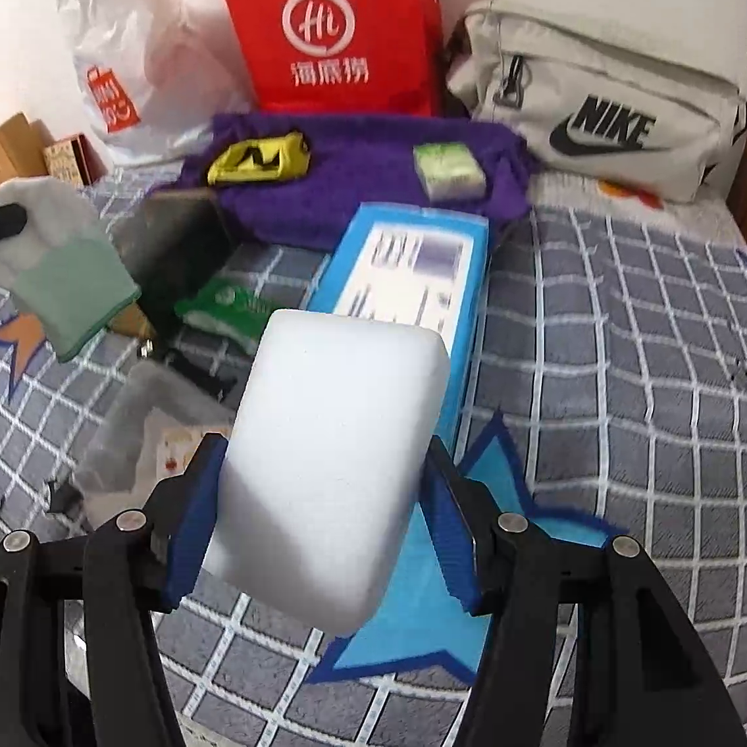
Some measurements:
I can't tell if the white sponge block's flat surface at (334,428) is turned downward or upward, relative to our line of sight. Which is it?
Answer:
Up
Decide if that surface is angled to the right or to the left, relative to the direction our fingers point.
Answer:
Left
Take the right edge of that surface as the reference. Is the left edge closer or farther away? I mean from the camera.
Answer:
Farther away
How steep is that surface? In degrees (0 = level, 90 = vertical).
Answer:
16°
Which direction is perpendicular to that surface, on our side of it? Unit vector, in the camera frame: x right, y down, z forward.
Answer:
x=-0.20, y=-0.30, z=-0.93
